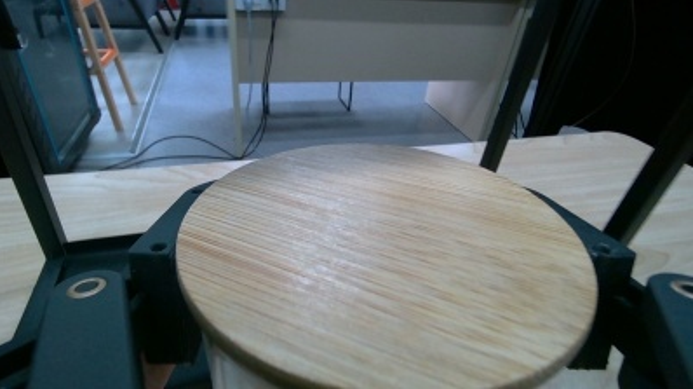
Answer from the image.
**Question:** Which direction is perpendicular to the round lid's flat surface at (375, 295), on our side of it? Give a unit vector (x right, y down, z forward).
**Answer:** [0.07, -0.85, -0.53]

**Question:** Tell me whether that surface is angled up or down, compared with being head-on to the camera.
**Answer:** Up.

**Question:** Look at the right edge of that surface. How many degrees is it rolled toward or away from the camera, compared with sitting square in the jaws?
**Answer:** Away from the camera by 2°.

